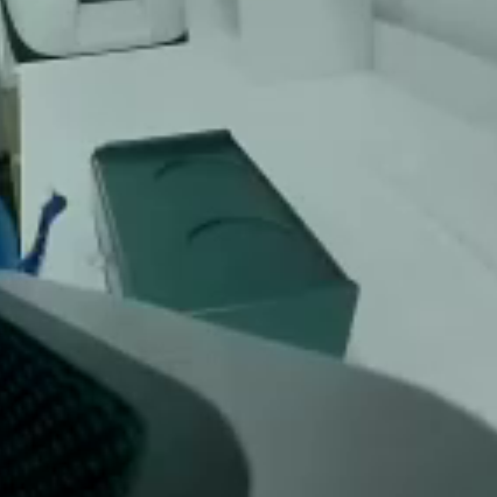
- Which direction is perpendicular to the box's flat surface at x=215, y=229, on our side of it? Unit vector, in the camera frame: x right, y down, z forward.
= [0.06, -0.80, -0.59]
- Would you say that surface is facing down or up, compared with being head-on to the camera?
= Up
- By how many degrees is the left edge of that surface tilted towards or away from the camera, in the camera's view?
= Towards by 3 degrees
